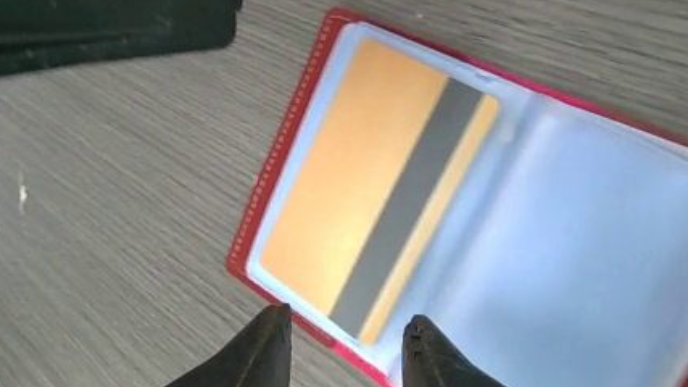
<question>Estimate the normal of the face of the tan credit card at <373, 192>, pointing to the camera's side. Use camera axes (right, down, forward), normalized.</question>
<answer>[-0.55, -0.10, -0.83]</answer>
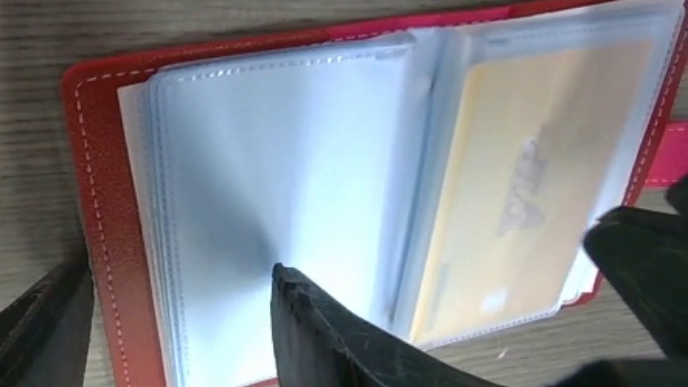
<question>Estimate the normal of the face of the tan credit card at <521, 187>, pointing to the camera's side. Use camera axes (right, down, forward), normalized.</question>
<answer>[0.42, 0.50, -0.76]</answer>
